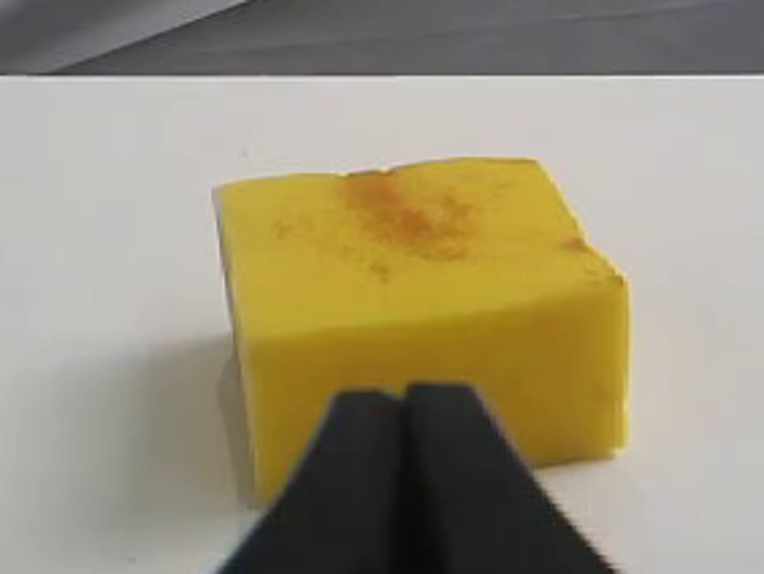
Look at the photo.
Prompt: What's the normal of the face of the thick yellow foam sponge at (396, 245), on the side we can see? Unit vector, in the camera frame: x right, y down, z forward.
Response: [0.01, -0.82, -0.57]

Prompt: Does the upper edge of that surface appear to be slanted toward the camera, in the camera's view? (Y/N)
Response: N

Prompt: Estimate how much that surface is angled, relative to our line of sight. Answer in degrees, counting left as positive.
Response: -2

